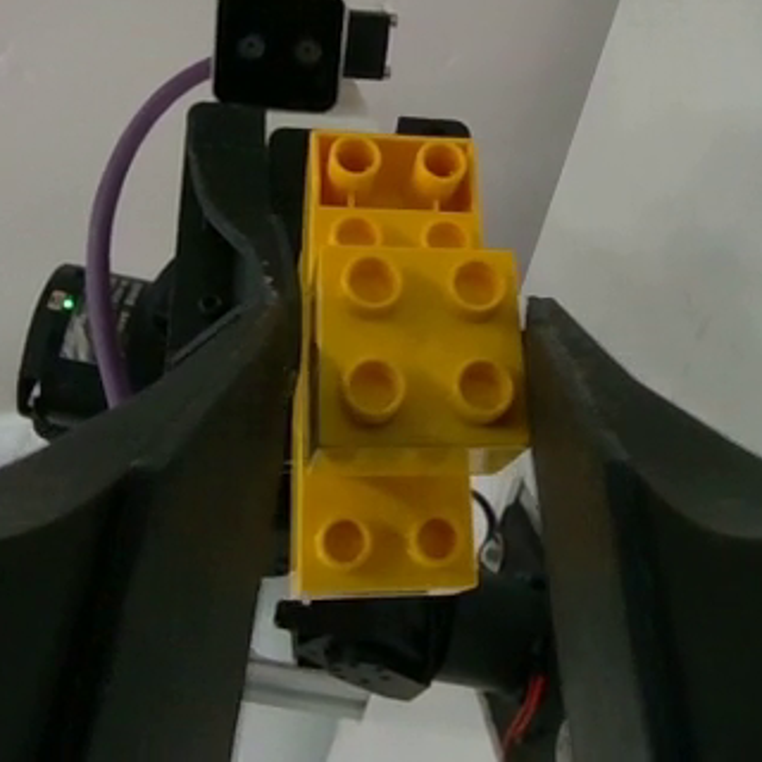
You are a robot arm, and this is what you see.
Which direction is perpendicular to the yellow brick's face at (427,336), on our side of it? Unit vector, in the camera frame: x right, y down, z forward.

[0.02, -0.25, -0.97]

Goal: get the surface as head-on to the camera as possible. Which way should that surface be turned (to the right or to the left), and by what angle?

turn it to the left by 4 degrees

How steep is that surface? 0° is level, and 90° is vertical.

77 degrees

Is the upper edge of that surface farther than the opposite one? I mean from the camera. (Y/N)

Y

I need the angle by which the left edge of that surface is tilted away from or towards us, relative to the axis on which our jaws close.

towards us by 5 degrees

